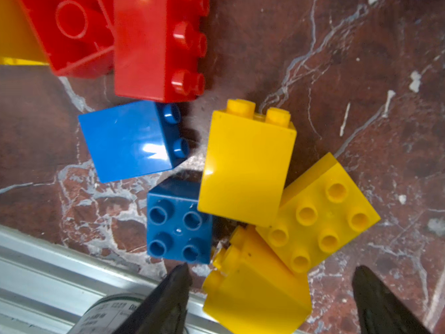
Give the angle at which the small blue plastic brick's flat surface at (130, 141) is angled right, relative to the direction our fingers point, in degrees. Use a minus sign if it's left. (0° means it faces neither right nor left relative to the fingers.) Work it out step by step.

Normal (right, down, forward): [-0.24, 0.29, -0.93]
Fingers: [0.17, -0.52, 0.84]
Result: -4

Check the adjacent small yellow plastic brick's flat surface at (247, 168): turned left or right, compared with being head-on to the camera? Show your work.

Normal (right, down, forward): [-0.25, 0.28, -0.93]
Result: Left.

